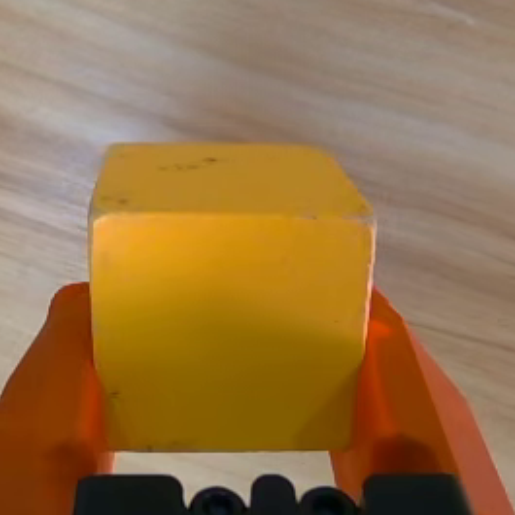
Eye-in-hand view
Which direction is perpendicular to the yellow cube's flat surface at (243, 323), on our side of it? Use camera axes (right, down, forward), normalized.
x=0.10, y=0.35, z=-0.93
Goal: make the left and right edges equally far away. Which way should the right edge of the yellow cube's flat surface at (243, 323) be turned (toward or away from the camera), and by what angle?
turn it 5 deg toward the camera
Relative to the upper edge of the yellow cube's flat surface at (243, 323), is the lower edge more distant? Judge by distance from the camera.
yes
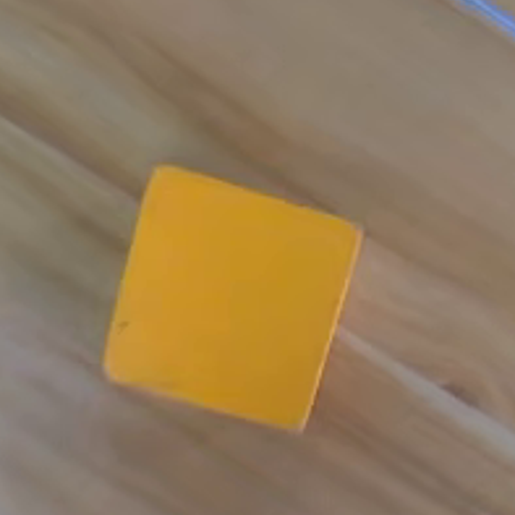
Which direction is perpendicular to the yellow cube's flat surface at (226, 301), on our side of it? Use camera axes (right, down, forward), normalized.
x=0.13, y=-0.05, z=-0.99
